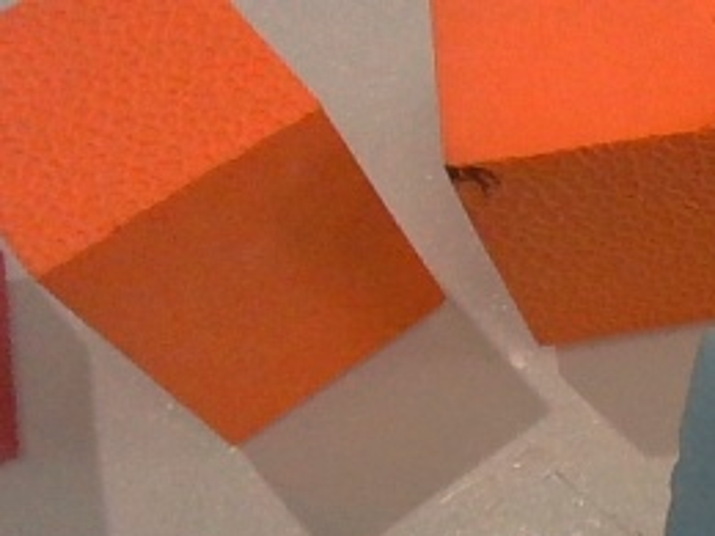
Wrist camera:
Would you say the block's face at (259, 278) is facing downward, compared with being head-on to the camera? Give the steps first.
Normal (right, down, forward): [0.48, 0.59, -0.64]
Result: yep

